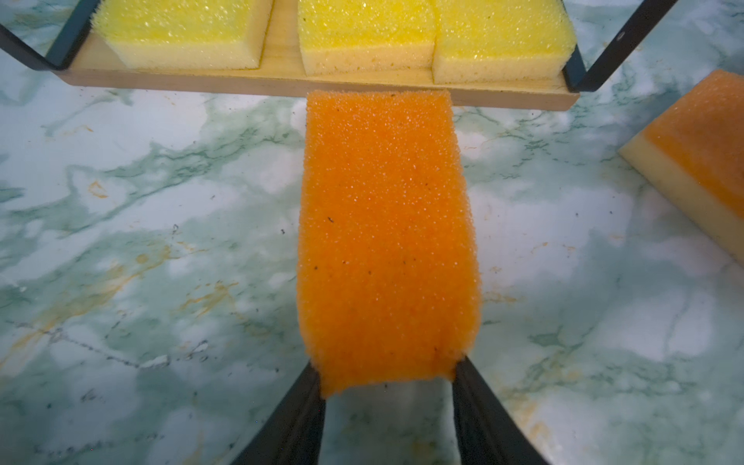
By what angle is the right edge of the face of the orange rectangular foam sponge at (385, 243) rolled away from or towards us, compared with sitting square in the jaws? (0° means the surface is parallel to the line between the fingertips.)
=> Away from us by 3°
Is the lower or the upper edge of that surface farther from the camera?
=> The upper edge
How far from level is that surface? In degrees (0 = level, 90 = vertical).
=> 2°
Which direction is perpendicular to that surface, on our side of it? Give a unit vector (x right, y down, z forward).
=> x=0.00, y=-0.32, z=-0.95
